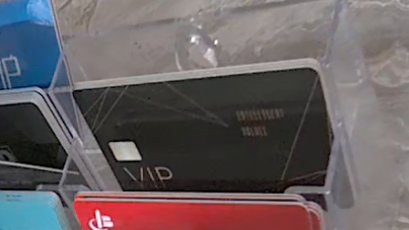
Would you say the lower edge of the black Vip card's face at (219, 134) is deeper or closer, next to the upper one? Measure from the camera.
Deeper
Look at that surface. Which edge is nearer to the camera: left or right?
Right
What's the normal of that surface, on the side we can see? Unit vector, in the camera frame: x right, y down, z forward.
(-0.34, 0.64, -0.69)
